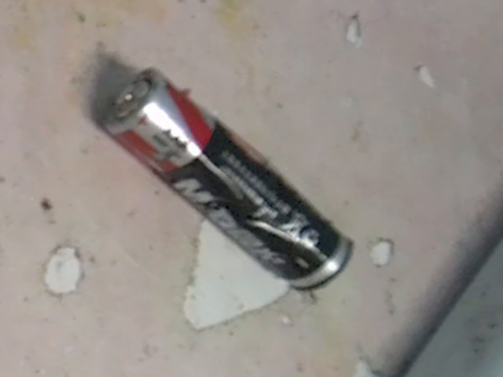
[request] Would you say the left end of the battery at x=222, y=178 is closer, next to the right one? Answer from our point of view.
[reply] yes
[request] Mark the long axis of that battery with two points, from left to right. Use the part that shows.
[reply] x=122, y=87 and x=332, y=278
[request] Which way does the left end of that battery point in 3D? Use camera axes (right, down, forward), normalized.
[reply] [-0.60, -0.60, -0.54]
